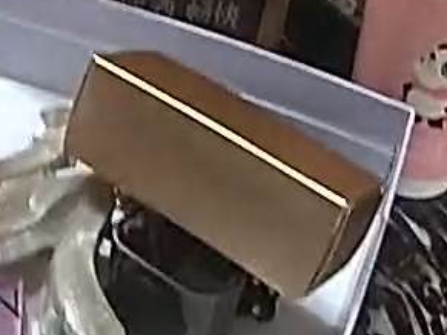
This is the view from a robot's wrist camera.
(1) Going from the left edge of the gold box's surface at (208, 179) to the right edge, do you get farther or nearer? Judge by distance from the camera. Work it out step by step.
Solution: Normal (right, down, forward): x=-0.42, y=0.13, z=-0.90
Result: nearer
